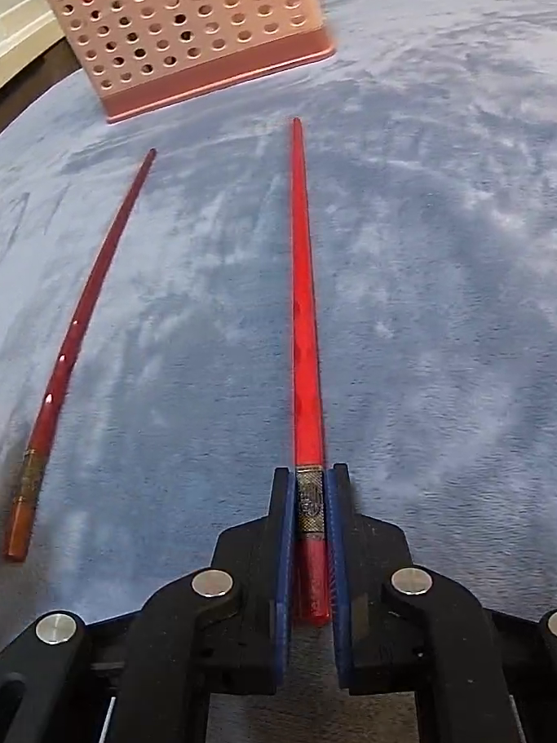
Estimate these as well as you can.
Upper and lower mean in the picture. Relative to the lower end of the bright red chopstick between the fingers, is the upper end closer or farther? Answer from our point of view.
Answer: farther
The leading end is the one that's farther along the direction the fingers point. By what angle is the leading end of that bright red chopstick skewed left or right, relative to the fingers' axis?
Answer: 3 degrees left
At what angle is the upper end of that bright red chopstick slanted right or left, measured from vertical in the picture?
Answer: 2 degrees left
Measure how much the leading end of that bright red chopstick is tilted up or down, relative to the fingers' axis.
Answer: 36 degrees up
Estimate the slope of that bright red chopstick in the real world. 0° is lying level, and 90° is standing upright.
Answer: 2 degrees
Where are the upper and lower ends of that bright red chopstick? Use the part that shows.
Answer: (x=295, y=117) and (x=317, y=626)
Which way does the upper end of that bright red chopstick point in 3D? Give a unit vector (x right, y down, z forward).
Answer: x=0.00, y=-0.78, z=0.62
